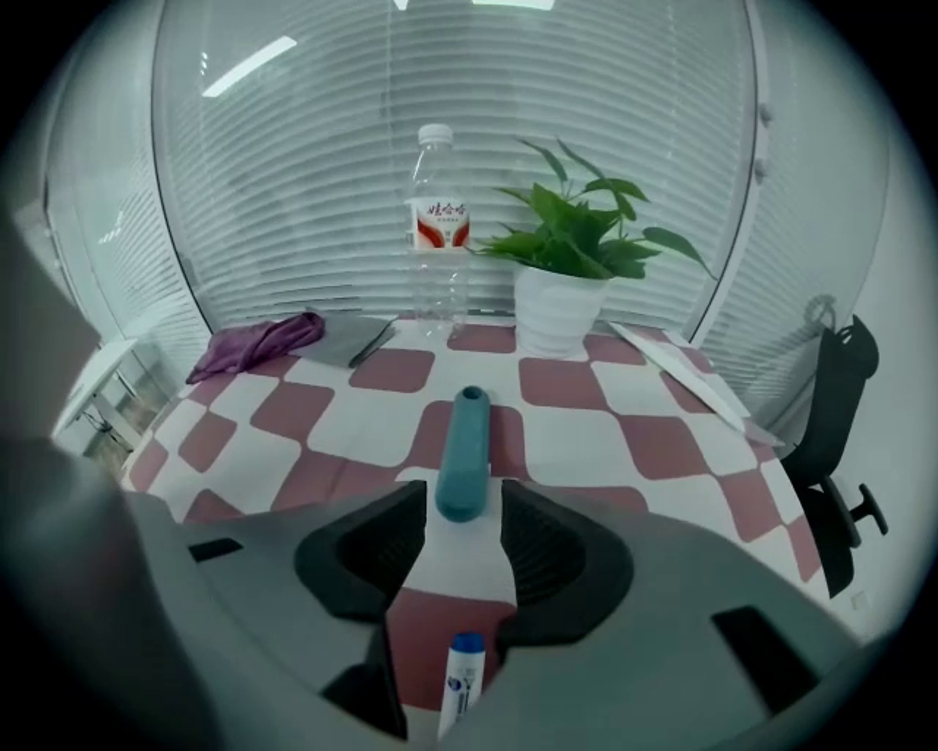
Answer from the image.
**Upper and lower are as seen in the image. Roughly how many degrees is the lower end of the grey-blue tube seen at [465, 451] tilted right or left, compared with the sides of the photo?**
left by 7°

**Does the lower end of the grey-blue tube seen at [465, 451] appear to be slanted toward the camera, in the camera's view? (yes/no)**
yes

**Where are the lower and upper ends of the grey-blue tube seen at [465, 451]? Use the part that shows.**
[456, 521] and [474, 386]

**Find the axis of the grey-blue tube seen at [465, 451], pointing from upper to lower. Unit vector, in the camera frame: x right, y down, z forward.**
[-0.10, 0.65, -0.76]

